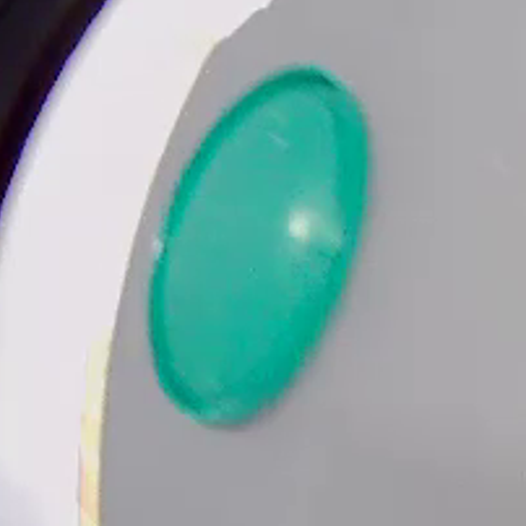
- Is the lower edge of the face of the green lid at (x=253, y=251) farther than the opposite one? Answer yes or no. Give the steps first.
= Normal (right, down, forward): [-0.72, -0.22, -0.66]
Result: no
